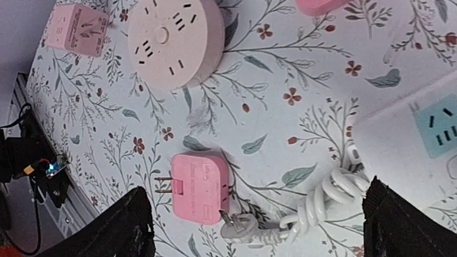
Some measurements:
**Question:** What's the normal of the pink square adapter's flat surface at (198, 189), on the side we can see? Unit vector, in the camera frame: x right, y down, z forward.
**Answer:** [-0.45, 0.03, -0.89]

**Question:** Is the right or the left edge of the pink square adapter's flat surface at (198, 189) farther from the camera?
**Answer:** left

